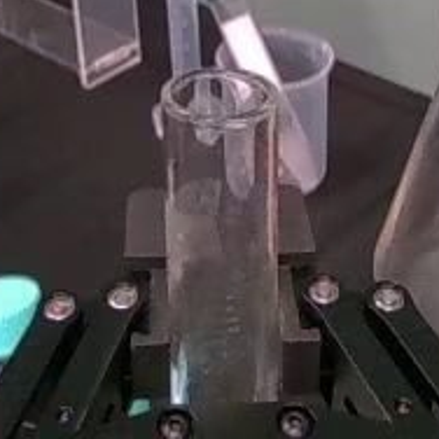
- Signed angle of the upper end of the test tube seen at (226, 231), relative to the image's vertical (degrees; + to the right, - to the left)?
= 1
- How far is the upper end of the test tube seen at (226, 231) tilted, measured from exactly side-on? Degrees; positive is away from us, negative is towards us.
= -23
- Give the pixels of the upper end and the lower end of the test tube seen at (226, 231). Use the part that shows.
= (228, 71) and (224, 411)
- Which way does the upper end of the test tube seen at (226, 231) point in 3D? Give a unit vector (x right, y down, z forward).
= [0.02, -0.93, -0.36]
